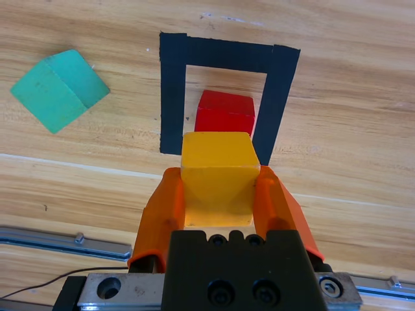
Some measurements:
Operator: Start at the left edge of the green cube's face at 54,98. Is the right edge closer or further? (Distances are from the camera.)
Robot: closer
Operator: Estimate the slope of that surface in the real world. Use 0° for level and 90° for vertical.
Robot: 1°
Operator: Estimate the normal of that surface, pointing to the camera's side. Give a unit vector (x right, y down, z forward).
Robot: x=-0.08, y=0.51, z=-0.85
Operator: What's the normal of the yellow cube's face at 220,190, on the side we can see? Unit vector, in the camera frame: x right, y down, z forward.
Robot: x=0.02, y=0.55, z=-0.83
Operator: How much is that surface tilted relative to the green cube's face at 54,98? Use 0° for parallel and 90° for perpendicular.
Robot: 6°
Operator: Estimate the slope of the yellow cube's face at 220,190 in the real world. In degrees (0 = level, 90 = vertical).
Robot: 7°
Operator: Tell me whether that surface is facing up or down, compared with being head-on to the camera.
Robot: down
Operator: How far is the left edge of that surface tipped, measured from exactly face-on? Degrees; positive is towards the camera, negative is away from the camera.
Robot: 4
